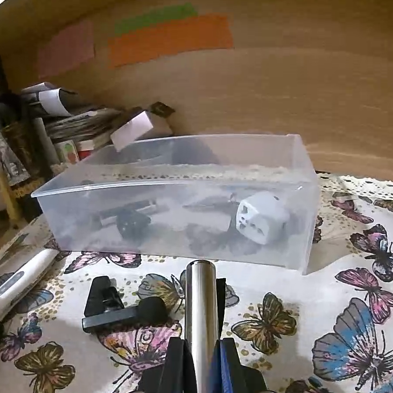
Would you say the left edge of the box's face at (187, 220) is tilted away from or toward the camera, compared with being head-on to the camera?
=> away
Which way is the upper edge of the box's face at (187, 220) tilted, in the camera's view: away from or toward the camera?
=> toward
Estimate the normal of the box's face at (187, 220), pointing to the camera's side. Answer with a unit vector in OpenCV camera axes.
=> [-0.25, 0.47, -0.85]
